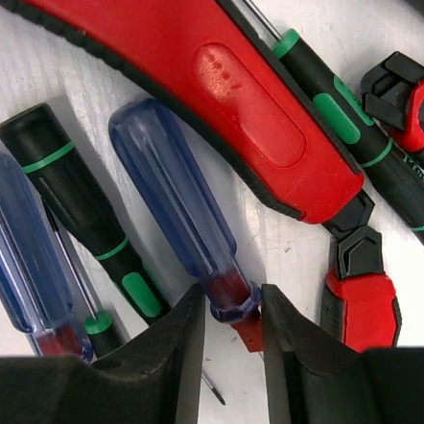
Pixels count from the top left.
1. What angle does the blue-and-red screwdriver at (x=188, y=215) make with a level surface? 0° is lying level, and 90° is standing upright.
3 degrees
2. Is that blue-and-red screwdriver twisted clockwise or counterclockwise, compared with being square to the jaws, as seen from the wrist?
counterclockwise
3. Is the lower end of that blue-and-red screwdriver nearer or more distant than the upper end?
more distant
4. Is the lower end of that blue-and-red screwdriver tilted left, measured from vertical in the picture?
no
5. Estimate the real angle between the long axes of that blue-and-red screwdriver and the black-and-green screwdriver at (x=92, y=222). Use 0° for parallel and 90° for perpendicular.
6 degrees
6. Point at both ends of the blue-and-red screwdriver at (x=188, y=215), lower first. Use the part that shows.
(x=246, y=319) and (x=127, y=104)
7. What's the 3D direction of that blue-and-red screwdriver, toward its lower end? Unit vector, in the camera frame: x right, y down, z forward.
(0.43, 0.83, 0.36)
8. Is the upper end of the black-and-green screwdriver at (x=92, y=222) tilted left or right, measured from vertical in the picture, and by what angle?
left by 35 degrees
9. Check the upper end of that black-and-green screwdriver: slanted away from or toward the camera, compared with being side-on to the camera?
toward
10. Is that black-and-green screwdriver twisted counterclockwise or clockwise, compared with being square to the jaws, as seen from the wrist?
counterclockwise
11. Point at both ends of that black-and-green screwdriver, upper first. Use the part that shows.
(x=17, y=114) and (x=159, y=318)
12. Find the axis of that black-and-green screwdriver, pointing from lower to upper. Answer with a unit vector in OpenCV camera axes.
(-0.39, -0.80, -0.46)
